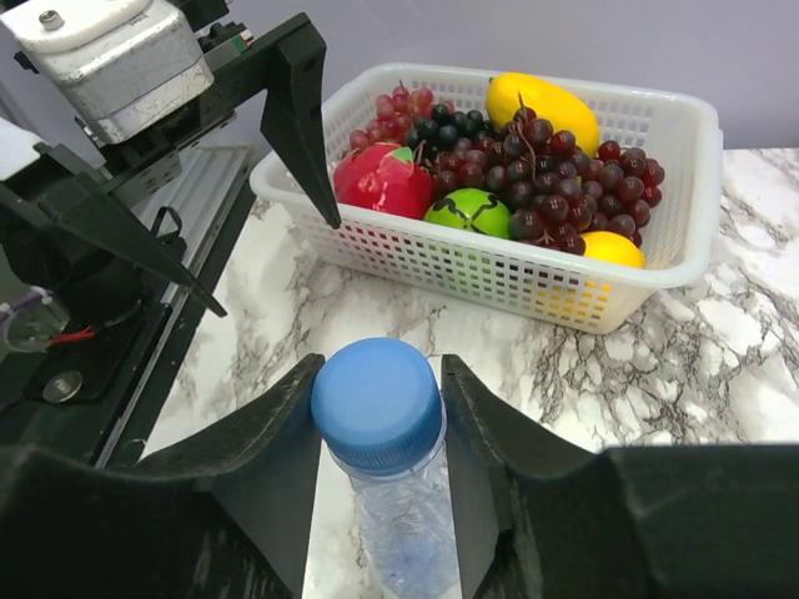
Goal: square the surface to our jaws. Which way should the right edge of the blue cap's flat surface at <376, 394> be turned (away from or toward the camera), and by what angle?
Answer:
Turn it away from the camera by 5°
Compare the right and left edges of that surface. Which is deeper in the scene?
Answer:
The left edge
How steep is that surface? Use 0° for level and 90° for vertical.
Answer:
2°
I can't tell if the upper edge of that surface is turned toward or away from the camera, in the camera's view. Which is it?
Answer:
Away from the camera
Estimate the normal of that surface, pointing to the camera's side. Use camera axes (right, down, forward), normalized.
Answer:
[-0.09, -0.66, -0.74]
